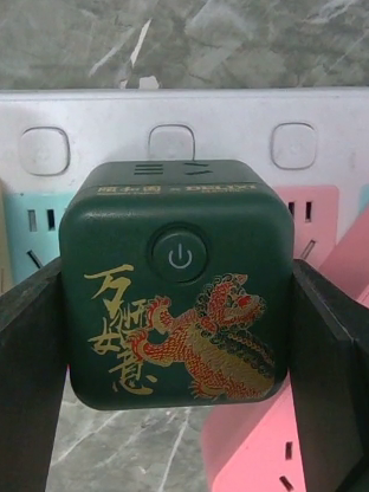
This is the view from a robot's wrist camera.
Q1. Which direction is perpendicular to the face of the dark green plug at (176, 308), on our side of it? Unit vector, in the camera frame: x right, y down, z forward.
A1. [0.06, 0.30, -0.95]

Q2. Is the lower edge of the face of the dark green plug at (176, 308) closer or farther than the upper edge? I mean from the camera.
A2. farther

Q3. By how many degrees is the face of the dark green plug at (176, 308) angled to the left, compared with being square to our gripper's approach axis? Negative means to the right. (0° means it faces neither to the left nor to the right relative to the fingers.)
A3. -7

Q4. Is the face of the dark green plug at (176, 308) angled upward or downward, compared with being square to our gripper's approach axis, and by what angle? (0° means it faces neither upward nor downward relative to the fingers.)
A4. up by 37°

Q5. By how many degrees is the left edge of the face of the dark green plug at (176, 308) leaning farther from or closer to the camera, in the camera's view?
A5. closer by 3°

